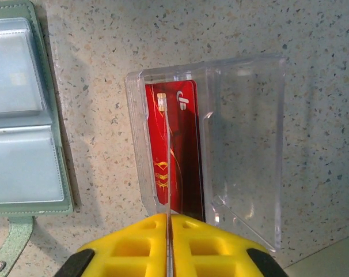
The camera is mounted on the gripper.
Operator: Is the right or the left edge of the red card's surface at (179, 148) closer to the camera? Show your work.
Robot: Normal (right, down, forward): [-0.64, 0.27, -0.72]
Result: Right.
